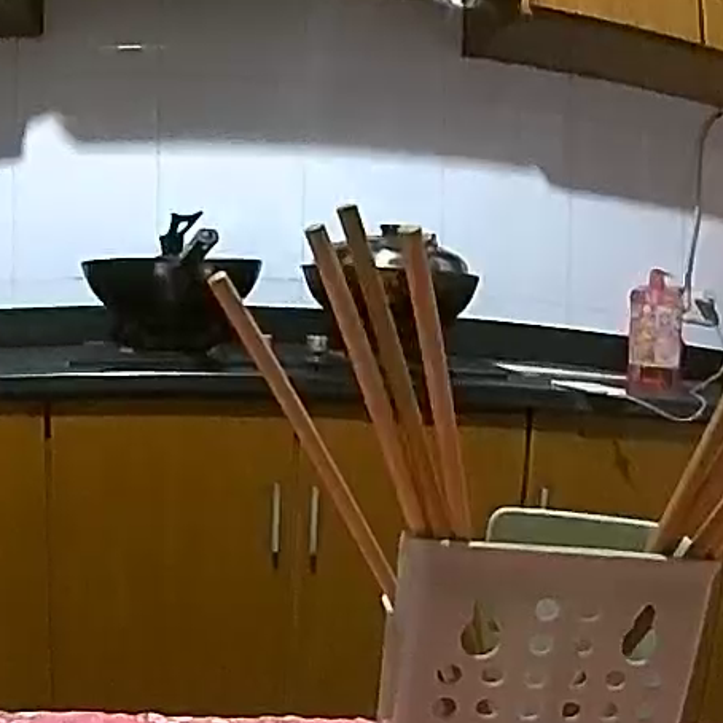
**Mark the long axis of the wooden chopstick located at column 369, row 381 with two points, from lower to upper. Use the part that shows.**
column 420, row 537 and column 314, row 226

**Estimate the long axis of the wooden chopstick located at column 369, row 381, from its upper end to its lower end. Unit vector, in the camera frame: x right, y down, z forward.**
(0.30, 0.91, 0.30)

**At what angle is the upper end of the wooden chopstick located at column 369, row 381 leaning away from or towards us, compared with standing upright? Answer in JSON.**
{"direction": "towards", "degrees": 17}

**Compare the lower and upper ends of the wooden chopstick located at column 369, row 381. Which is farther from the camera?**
The lower end

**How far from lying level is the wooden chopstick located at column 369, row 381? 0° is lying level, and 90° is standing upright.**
64 degrees

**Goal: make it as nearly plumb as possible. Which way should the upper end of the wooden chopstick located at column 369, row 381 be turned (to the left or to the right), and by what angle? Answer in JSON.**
{"turn": "right", "degrees": 21}

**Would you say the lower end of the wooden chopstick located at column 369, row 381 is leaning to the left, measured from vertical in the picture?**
No

